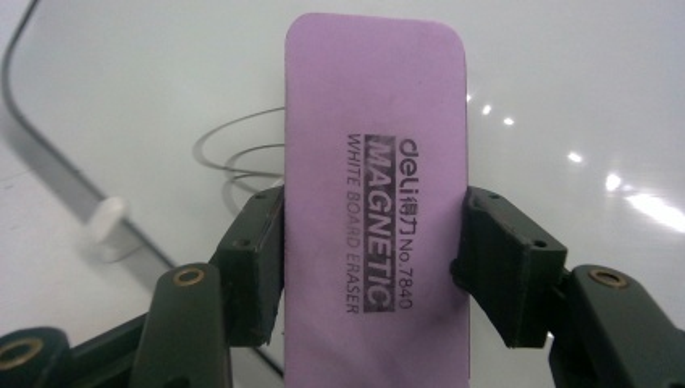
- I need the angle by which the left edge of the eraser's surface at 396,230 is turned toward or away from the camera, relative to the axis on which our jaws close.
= Toward the camera by 6°
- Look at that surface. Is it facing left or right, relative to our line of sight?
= Right
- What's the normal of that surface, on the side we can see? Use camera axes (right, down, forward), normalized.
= [0.11, -0.04, -0.99]
